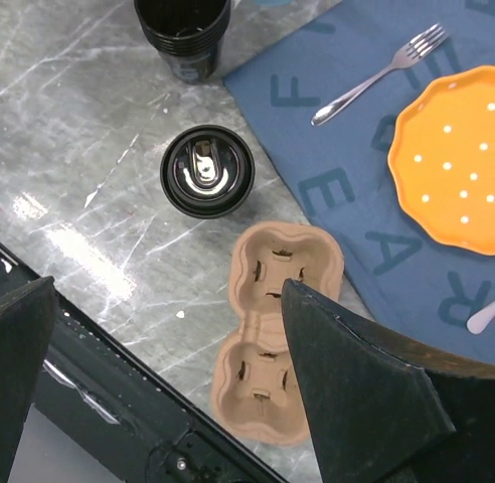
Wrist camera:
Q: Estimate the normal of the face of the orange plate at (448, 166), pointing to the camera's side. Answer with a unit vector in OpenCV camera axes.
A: x=0.06, y=-0.05, z=-1.00
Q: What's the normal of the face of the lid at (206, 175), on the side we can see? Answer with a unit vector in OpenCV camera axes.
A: x=0.04, y=-0.08, z=-1.00
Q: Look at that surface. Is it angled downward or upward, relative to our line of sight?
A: Up.
